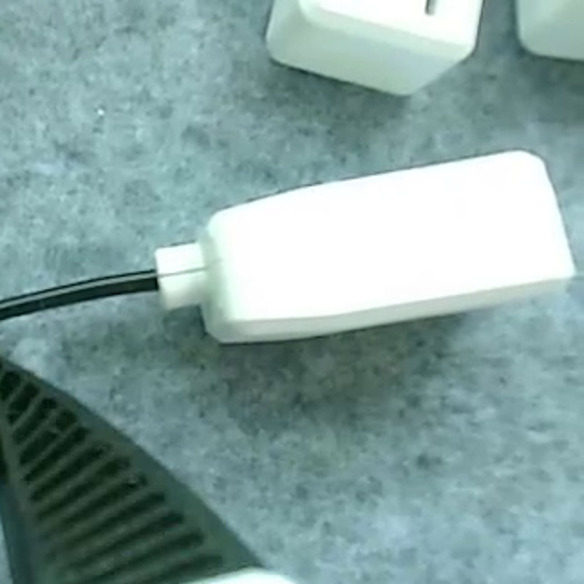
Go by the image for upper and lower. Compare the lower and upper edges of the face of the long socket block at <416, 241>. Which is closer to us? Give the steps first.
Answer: Normal (right, down, forward): [0.25, -0.16, -0.96]
Result: lower
